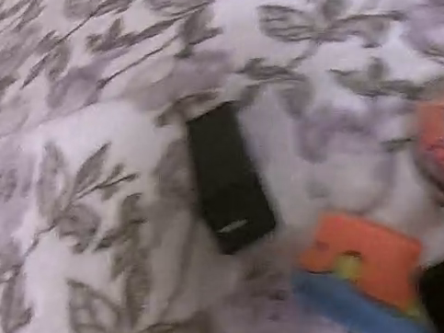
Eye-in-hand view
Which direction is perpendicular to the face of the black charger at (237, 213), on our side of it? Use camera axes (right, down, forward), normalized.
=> x=0.21, y=0.67, z=-0.71
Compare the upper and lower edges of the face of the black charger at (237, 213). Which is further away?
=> Lower
